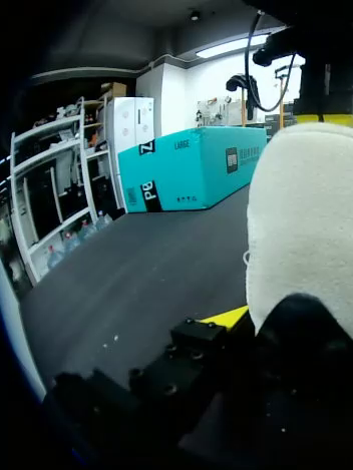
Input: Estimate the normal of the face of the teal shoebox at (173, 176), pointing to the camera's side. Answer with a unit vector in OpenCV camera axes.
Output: [-0.59, 0.46, -0.67]
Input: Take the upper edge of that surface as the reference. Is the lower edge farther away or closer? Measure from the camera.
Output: Farther away
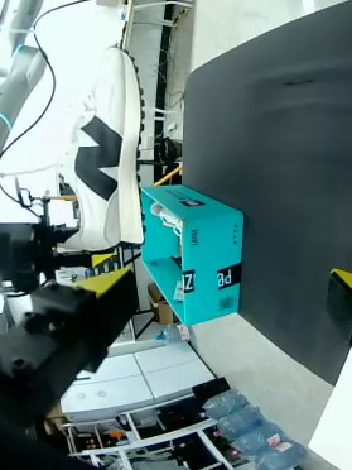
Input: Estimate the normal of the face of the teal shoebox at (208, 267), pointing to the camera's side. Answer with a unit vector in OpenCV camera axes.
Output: [0.37, 0.30, -0.88]
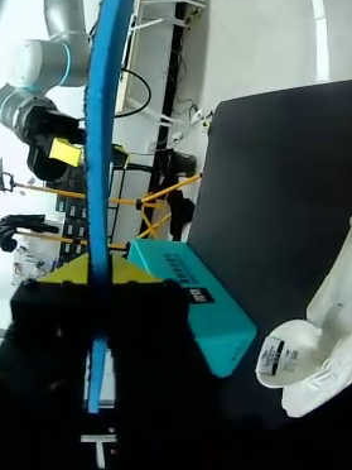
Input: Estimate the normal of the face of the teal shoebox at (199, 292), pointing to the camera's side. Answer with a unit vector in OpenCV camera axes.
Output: [0.23, -0.91, -0.34]
